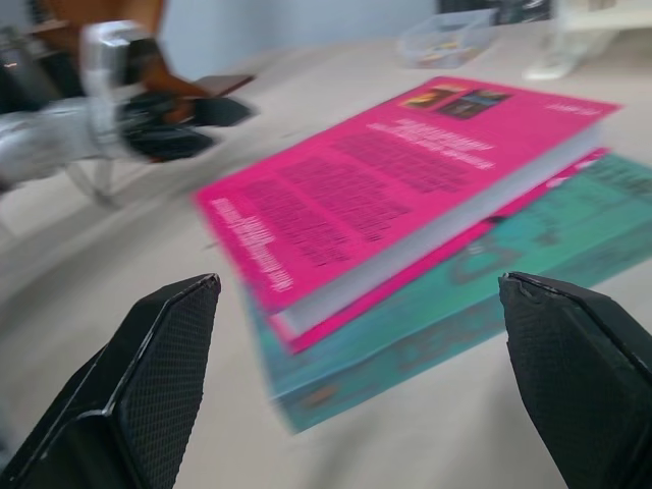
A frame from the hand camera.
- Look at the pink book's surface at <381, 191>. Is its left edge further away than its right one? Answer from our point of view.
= yes
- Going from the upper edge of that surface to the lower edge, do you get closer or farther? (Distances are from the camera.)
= closer
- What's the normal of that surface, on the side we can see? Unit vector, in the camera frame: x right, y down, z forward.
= x=-0.25, y=-0.76, z=-0.60
